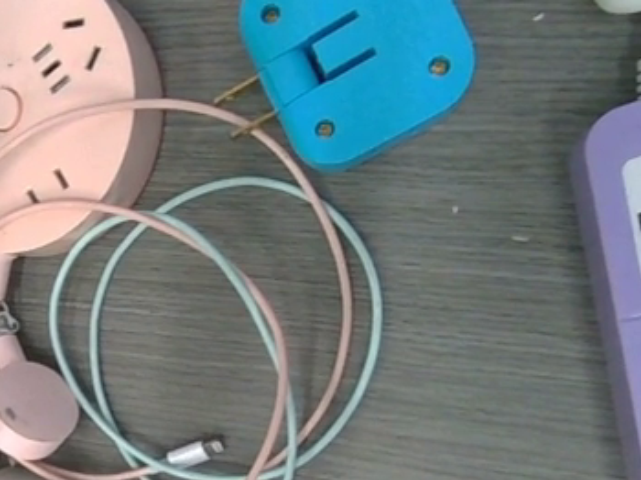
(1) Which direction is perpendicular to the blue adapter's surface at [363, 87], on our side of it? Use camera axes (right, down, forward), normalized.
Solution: (-0.05, -0.10, -0.99)
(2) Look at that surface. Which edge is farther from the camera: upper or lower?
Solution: the upper edge
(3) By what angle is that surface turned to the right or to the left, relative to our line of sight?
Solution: to the left by 1 deg
